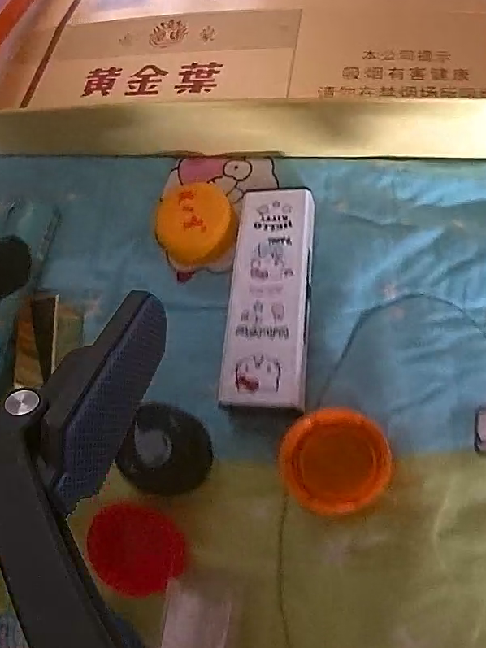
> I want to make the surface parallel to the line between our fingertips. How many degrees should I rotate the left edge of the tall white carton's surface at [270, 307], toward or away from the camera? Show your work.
Normal (right, down, forward): (-0.26, -0.34, -0.90)
Line between the fingertips: (0.98, 0.03, -0.18)
Result: Turn it 6 degrees toward the camera.
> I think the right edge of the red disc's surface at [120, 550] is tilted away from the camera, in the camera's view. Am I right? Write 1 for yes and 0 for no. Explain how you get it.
Normal (right, down, forward): (-0.18, -0.27, -0.95)
Result: 0
